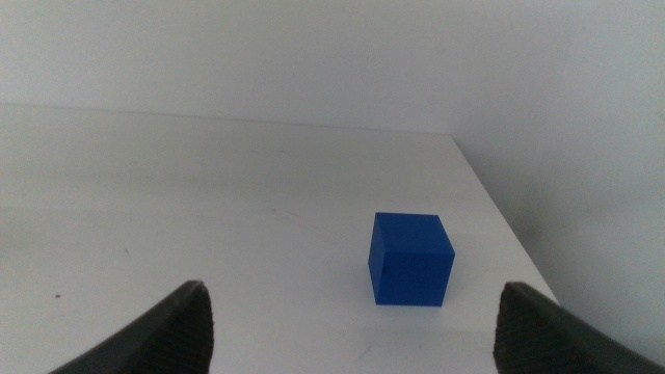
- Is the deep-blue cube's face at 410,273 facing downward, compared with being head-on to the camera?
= Yes.
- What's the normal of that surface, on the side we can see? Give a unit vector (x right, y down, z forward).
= [0.02, 0.49, -0.87]
